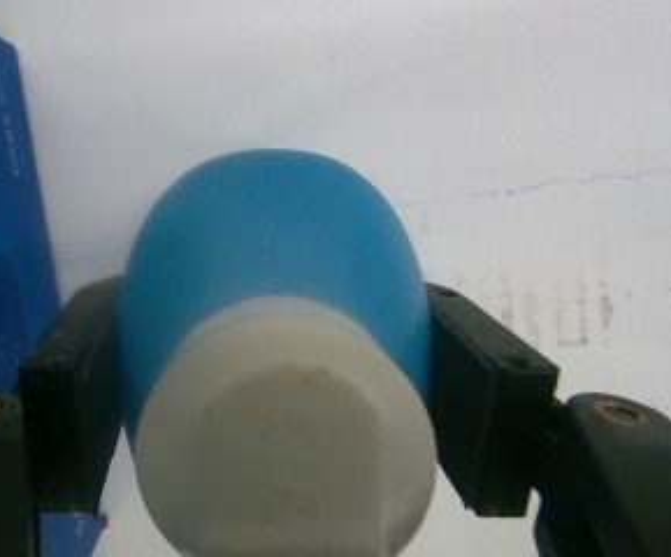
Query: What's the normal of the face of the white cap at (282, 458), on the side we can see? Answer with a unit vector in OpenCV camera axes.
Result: [0.16, 0.06, -0.98]
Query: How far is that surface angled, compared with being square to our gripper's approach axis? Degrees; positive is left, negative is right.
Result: 4
